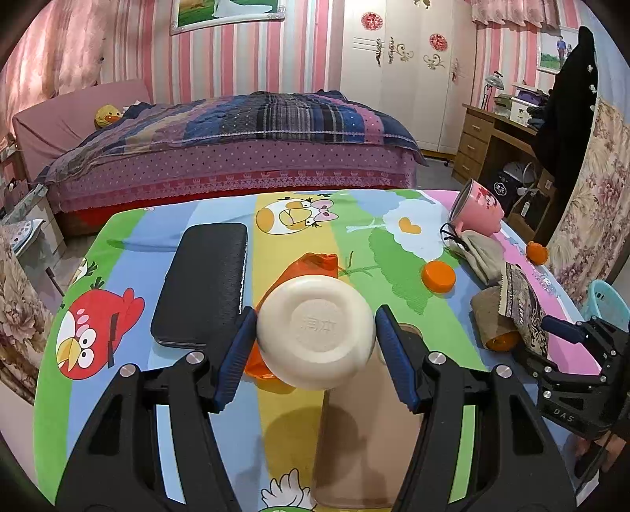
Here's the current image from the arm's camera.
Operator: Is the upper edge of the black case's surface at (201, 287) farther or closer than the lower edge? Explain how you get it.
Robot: Normal (right, down, forward): (0.08, -0.72, -0.69)
Result: Farther
